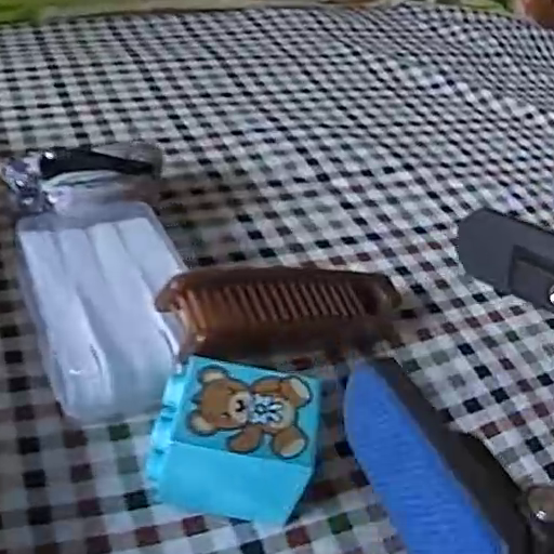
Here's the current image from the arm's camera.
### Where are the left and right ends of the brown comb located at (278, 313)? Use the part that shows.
(155, 309) and (401, 314)

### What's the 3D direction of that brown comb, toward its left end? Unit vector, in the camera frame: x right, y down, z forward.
[-0.71, -0.06, -0.70]

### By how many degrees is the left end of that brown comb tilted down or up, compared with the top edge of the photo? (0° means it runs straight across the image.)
up by 1 deg

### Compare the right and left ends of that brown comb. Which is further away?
right

